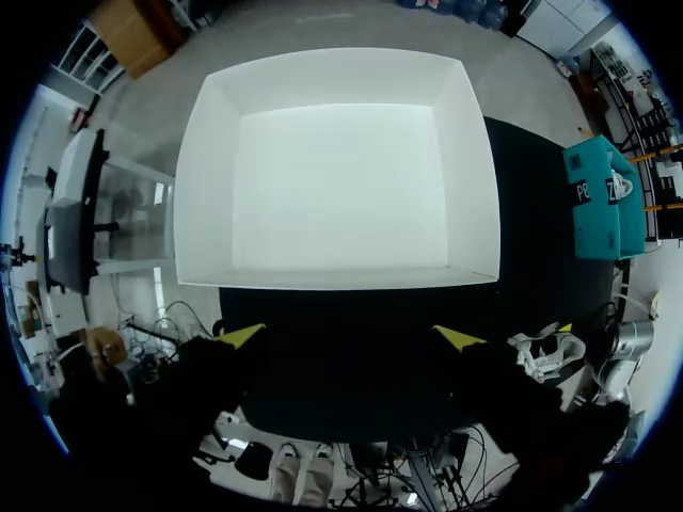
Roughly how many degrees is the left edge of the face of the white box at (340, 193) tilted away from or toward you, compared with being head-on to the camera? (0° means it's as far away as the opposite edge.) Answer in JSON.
{"direction": "away", "degrees": 2}
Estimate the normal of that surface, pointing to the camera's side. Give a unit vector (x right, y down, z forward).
x=-0.03, y=0.06, z=-1.00
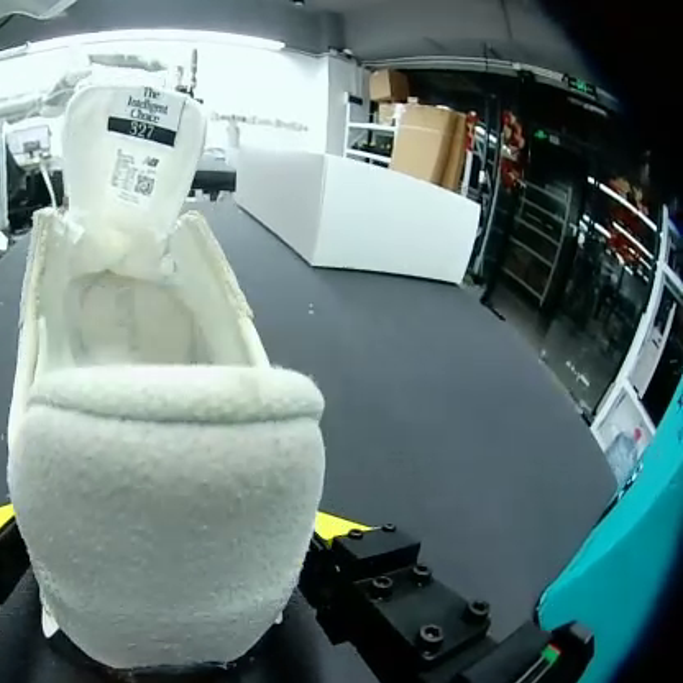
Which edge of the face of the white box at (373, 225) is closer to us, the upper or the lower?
the upper edge
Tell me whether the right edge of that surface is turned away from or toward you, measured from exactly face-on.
away
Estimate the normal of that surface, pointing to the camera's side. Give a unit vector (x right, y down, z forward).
x=0.44, y=0.59, z=-0.68
